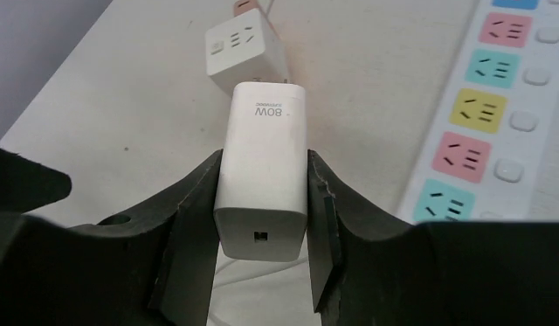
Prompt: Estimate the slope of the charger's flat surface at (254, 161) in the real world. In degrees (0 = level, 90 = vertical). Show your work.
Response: Normal (right, down, forward): (0.02, -0.45, -0.89)
Up: (-0.34, -0.37, -0.87)
Result: 21°

